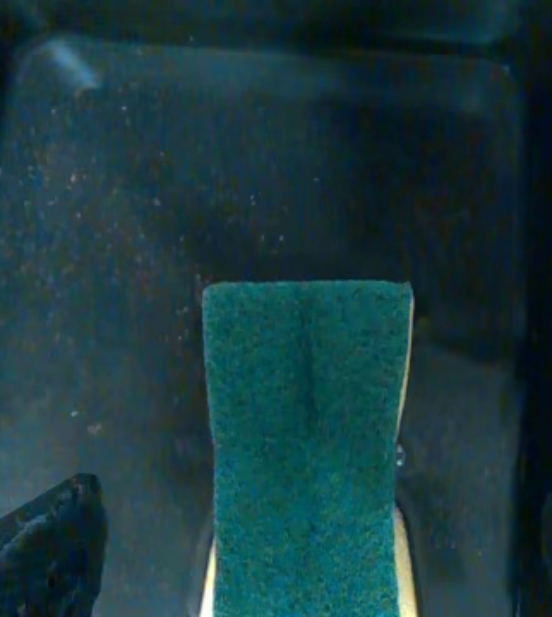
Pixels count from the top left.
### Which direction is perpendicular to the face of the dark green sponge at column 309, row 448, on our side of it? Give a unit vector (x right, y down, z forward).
x=-0.06, y=-0.18, z=-0.98

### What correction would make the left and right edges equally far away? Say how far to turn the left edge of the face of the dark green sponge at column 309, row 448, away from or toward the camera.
0°.

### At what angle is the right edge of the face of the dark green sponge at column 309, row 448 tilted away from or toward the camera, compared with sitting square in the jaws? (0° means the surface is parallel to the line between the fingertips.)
Away from the camera by 1°.

